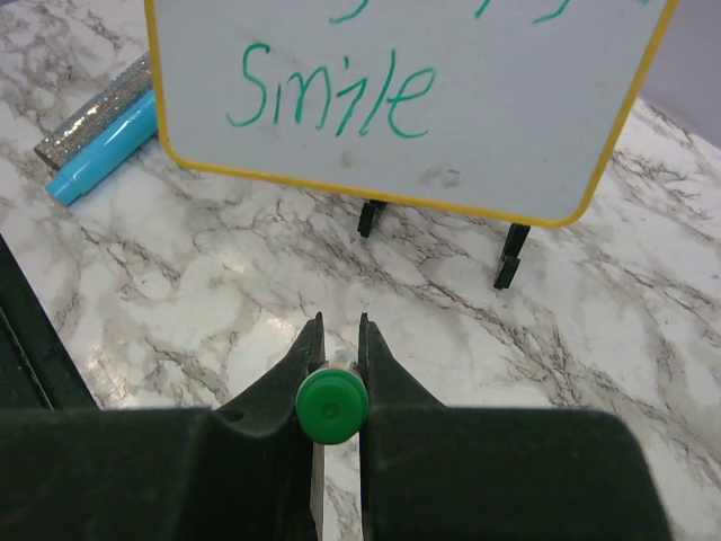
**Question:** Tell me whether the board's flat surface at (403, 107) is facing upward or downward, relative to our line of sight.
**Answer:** Down

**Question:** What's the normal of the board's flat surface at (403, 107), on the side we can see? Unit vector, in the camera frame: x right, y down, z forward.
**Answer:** (-0.10, 0.53, -0.84)

